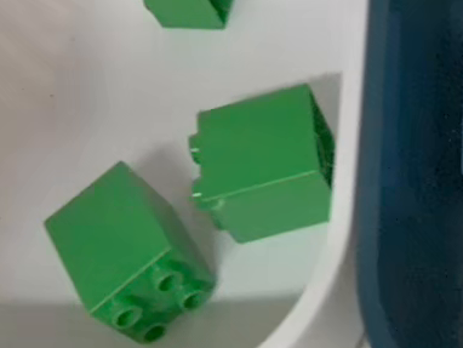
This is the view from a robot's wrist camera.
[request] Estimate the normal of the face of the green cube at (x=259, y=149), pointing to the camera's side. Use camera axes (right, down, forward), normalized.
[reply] [-0.39, -0.46, -0.80]
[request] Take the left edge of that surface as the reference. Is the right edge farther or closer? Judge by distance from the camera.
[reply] closer
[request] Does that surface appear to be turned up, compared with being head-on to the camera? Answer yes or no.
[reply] yes
